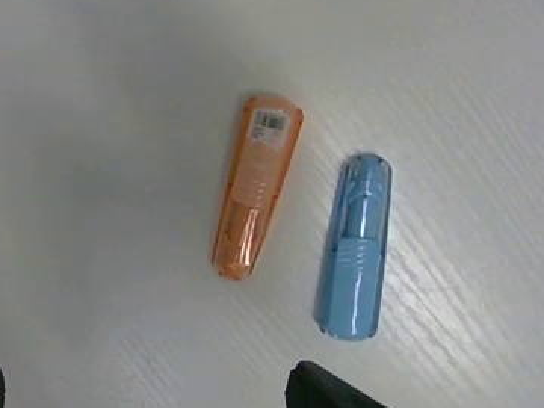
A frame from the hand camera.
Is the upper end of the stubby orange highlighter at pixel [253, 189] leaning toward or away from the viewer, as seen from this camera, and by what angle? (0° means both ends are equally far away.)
8 degrees toward the viewer.

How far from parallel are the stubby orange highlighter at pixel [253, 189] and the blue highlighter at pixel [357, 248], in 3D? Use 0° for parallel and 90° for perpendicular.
12 degrees.

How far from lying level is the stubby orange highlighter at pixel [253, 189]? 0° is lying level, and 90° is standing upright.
3 degrees.

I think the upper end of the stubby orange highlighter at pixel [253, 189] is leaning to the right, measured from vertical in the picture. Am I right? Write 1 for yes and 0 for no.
1

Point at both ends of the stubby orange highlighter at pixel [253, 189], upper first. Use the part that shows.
[278, 96] and [230, 278]

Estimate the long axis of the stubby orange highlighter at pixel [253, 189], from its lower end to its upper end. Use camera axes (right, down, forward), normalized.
[0.25, -0.96, -0.15]

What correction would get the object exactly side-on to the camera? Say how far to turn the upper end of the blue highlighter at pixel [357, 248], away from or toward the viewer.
Turn it 6 degrees away from the viewer.

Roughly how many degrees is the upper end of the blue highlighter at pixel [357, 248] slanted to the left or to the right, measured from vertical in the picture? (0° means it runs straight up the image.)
7 degrees to the right.

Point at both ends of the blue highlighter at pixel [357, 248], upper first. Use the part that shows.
[368, 154] and [346, 340]

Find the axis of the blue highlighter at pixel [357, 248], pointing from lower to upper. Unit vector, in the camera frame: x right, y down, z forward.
[0.07, -1.00, -0.04]

